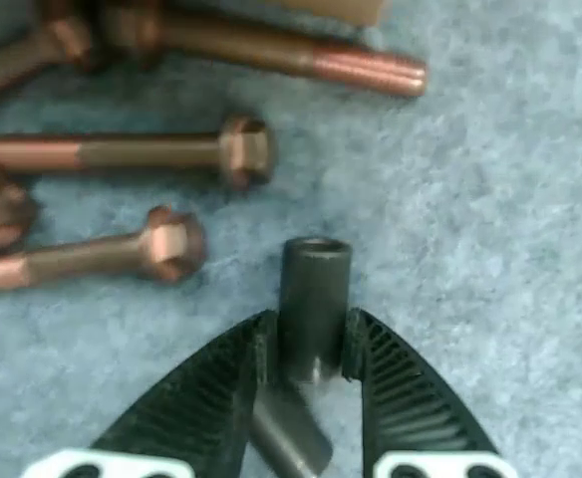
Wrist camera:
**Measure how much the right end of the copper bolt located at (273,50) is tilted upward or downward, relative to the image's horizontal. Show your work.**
Ends: right (427,80); left (104,17)
Result: Down by 11 deg.

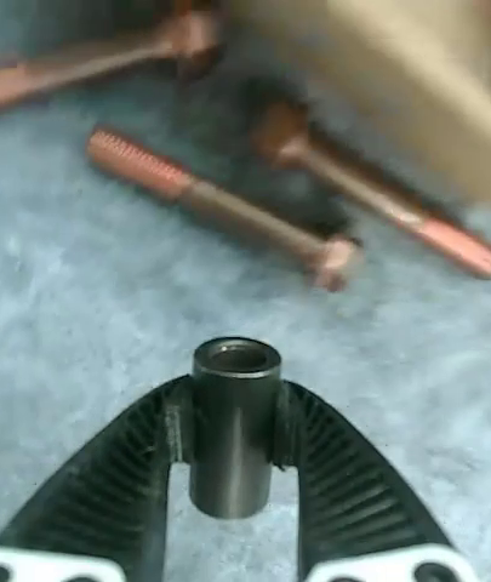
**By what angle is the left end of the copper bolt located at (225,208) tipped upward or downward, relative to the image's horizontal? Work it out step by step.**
Ends: left (88,141); right (353,270)
Result: Up by 26 deg.

